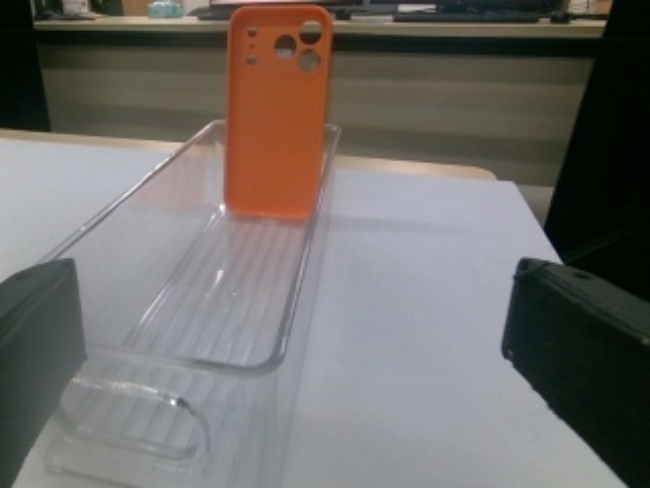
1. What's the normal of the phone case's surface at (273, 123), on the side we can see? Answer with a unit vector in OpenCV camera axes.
x=-0.07, y=0.23, z=-0.97
